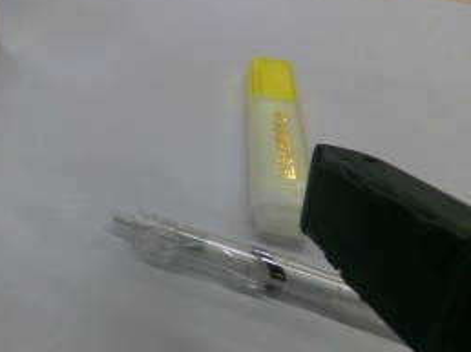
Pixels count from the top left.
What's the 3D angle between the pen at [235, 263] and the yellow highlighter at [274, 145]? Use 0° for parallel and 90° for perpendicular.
83 deg.
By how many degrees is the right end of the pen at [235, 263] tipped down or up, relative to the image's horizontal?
19 deg down.
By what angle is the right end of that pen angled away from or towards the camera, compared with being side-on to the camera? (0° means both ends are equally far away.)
4 deg away from the camera.
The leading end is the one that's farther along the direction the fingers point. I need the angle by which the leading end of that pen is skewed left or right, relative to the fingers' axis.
65 deg left.
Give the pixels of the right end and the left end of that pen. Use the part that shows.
[400, 319] and [110, 221]
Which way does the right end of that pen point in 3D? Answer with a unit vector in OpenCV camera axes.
[0.97, 0.25, 0.02]
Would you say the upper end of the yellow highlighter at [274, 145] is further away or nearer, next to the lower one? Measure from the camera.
Further away.
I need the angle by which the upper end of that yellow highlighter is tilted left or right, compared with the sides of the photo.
2 deg left.
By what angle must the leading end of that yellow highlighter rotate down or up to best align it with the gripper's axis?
Turn it 25 deg down.
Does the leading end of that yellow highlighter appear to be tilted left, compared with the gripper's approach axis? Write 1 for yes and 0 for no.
0
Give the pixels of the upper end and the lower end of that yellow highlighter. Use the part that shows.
[270, 55] and [277, 236]
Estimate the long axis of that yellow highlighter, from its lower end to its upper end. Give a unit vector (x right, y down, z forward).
[0.05, -0.72, 0.69]
